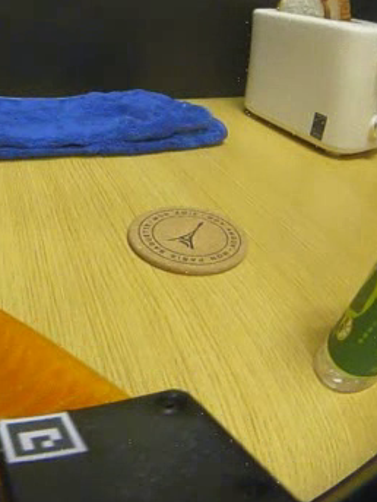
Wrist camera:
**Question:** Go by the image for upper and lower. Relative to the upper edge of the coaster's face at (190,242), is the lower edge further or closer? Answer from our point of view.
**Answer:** closer

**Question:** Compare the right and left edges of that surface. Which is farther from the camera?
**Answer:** the right edge

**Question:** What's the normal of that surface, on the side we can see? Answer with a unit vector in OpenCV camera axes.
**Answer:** x=0.19, y=-0.81, z=-0.55

